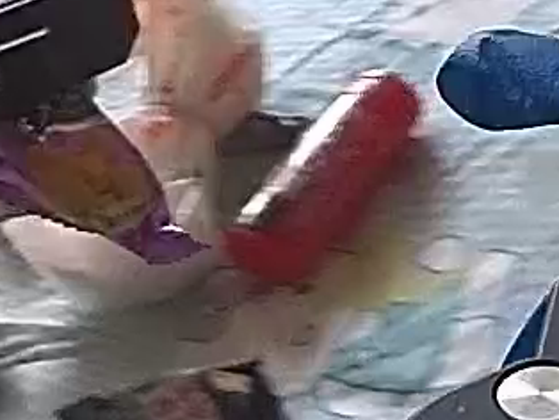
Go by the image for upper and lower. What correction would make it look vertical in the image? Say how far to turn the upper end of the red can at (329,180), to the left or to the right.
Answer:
Turn it 38 deg to the left
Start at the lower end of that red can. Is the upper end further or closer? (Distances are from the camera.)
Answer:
Further
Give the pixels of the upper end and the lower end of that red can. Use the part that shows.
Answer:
(406,82) and (253,279)
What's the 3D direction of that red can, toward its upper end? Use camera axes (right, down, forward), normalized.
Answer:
(0.56, -0.69, 0.46)
